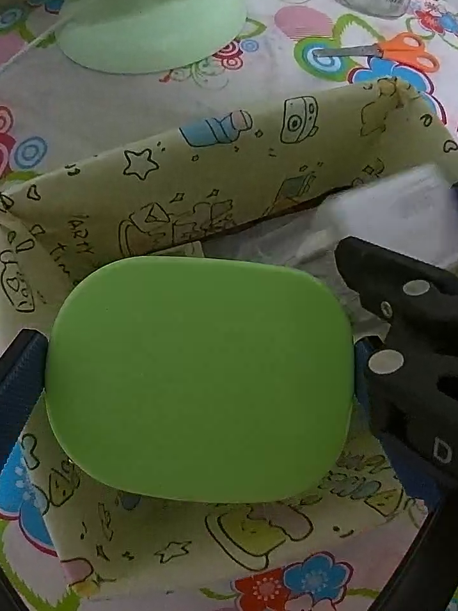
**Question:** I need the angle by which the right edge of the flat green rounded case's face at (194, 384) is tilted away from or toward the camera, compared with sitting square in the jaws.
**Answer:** Toward by 1 degree.

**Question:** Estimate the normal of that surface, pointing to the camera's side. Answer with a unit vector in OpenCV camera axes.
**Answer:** x=0.07, y=-0.14, z=-0.99

